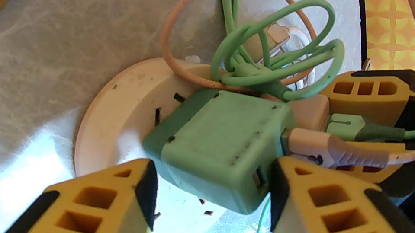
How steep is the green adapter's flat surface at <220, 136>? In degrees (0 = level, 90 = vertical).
86 deg
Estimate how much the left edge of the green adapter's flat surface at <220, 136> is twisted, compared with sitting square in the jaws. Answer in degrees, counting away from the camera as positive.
14
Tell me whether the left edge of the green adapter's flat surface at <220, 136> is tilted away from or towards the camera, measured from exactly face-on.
Away
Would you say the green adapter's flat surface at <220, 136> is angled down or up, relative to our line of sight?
Up
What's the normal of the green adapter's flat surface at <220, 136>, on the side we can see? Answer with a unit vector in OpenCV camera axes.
x=-0.21, y=-0.70, z=-0.68
